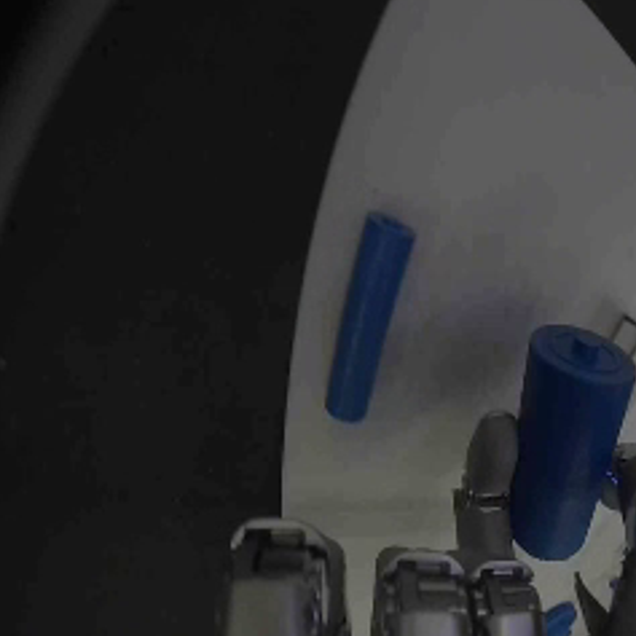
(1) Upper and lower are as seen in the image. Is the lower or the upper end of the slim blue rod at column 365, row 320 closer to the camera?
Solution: upper
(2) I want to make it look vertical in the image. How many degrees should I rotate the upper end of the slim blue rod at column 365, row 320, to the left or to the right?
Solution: turn it 14° left
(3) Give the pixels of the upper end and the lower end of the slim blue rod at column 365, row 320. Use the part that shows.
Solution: column 395, row 219 and column 342, row 422
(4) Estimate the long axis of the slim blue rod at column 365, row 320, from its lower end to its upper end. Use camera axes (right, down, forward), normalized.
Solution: [0.22, -0.91, -0.35]
